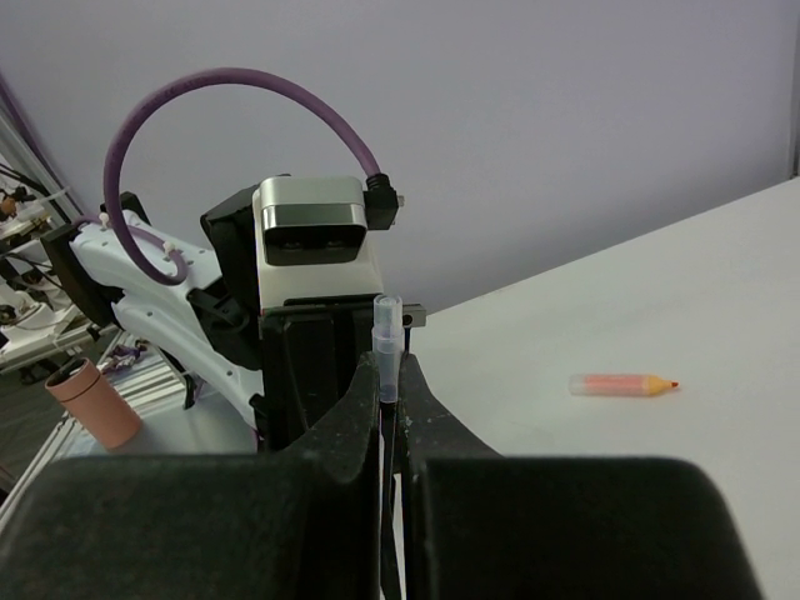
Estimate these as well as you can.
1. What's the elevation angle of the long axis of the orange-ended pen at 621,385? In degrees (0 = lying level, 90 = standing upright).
2°
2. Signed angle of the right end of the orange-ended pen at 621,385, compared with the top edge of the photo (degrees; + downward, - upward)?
2
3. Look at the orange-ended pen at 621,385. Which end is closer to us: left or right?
Right
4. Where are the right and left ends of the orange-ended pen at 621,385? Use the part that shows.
678,386 and 569,383
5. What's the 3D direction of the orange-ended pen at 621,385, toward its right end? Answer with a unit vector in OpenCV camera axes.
x=0.84, y=-0.06, z=-0.54
